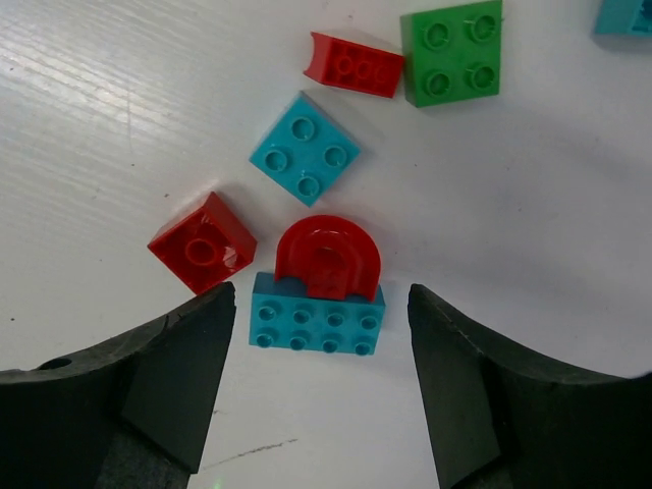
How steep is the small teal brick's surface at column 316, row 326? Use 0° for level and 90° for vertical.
3°
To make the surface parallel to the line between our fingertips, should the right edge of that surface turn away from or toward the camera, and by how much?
turn it toward the camera by 3°
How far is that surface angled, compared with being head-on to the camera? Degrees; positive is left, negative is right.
0
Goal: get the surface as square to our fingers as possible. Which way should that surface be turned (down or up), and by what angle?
turn it down by 25°
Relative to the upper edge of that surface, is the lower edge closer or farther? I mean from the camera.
farther
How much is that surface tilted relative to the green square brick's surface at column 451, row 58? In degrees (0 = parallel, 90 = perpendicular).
1°
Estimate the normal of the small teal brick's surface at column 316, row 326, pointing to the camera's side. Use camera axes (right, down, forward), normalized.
[0.02, 0.43, -0.90]
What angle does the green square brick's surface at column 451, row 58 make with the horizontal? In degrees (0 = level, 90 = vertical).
4°
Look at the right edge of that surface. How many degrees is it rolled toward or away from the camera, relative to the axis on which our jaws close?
away by 3°
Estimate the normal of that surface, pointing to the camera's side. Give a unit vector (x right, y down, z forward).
[0.02, 0.42, -0.91]
